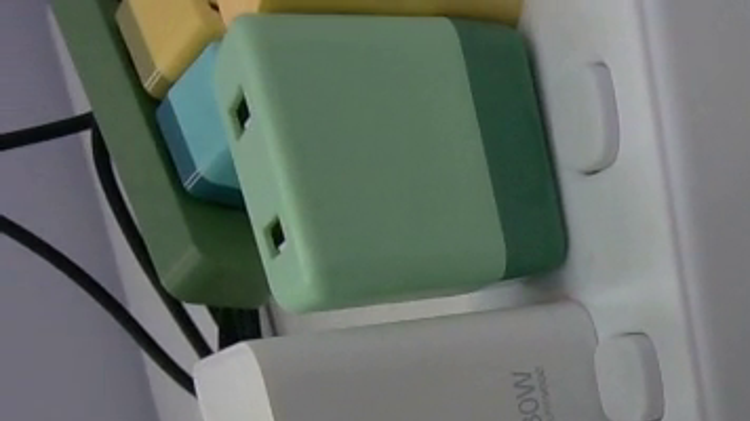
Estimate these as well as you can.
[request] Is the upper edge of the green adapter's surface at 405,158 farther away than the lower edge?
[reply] yes
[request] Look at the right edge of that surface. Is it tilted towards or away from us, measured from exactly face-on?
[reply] away from us
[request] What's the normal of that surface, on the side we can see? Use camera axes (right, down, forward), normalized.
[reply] [0.21, -0.24, -0.95]
